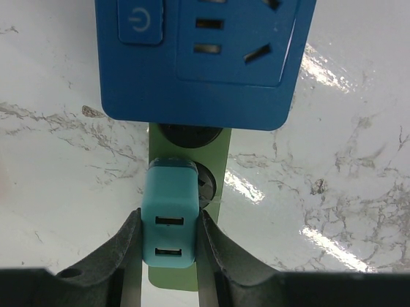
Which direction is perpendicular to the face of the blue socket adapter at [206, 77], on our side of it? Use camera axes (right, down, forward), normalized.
x=0.04, y=0.42, z=-0.91
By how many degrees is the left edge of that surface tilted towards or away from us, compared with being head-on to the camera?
3 deg towards
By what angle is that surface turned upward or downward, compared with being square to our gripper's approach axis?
20 deg up
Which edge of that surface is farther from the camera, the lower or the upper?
lower
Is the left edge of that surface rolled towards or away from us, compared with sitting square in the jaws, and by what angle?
3 deg away
